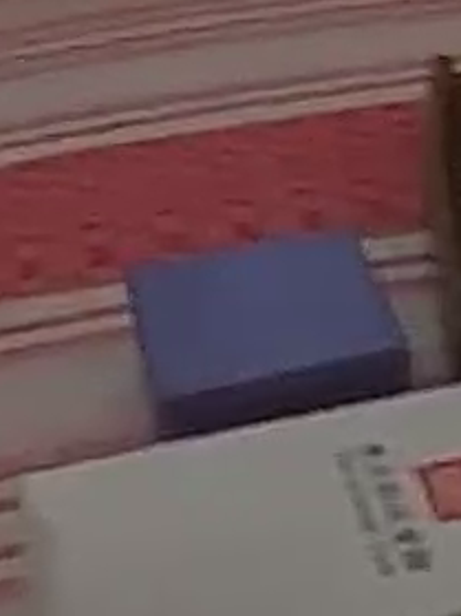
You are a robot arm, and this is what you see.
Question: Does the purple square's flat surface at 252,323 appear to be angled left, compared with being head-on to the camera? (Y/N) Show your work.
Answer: Normal (right, down, forward): [-0.12, -0.80, -0.59]
Result: Y

